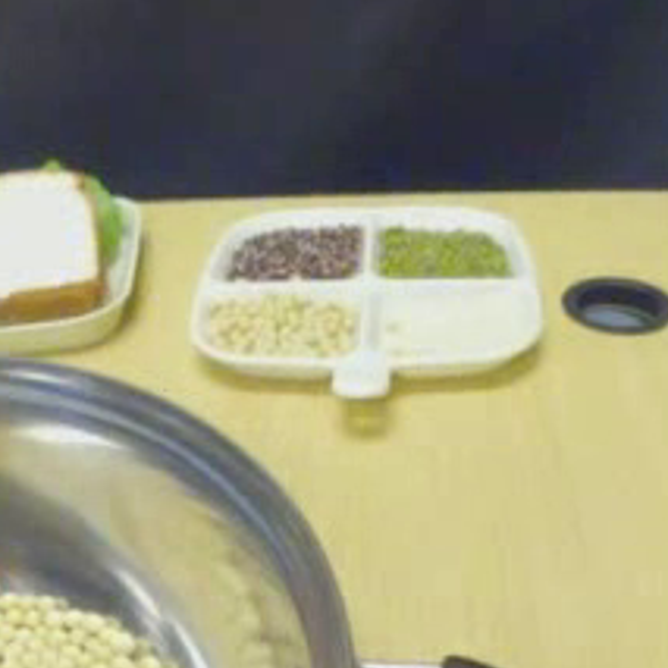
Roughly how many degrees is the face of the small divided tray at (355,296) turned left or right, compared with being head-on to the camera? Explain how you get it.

Normal (right, down, forward): (-0.04, -0.84, -0.54)
Result: Left by 3 degrees

